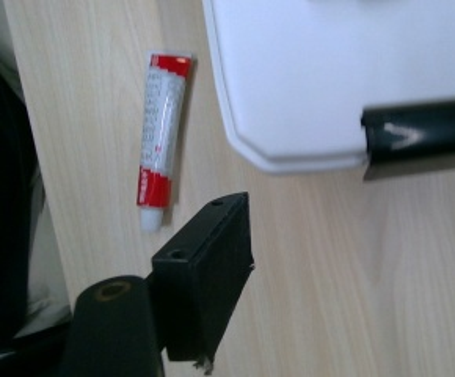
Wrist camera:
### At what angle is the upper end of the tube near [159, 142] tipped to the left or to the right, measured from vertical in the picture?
To the right by 6°.

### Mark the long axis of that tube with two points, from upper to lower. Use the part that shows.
[169, 51] and [149, 230]

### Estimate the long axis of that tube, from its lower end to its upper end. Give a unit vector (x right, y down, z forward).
(0.09, -0.99, 0.05)

